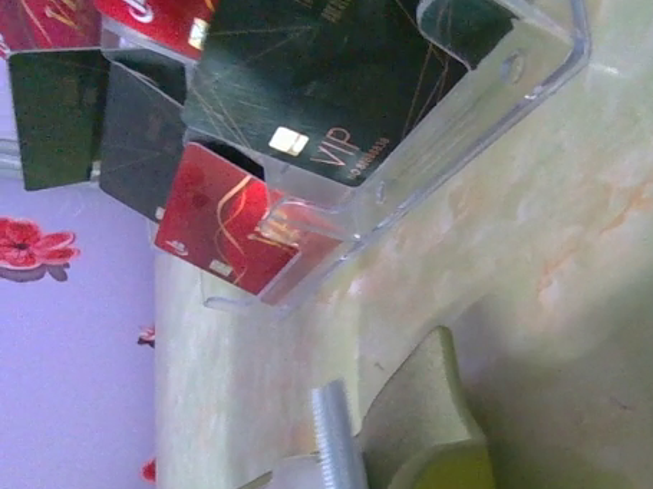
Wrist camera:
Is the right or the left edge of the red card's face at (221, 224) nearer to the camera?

Right.

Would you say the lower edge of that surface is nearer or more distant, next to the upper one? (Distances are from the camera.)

More distant.

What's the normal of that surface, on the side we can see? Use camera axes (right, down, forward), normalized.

[-0.36, 0.79, -0.50]

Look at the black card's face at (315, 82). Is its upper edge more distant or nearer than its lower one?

Nearer.

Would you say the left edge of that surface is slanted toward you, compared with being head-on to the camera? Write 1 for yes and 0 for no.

0

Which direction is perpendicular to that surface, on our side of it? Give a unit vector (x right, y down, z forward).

[-0.14, 0.88, -0.45]

